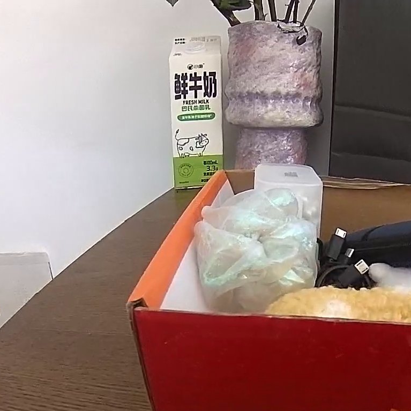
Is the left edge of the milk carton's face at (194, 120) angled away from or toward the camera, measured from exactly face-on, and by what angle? Away by 4 degrees
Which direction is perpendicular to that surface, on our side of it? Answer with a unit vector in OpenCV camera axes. (-0.04, 0.24, -0.97)
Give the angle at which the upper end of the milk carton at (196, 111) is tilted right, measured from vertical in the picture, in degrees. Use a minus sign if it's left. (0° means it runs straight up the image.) -2
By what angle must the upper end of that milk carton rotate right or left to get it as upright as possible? 0 degrees
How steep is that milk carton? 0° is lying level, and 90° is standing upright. 88 degrees
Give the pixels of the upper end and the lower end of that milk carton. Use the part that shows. (194, 36) and (199, 187)
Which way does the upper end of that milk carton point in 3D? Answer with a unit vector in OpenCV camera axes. (-0.06, -0.97, -0.23)
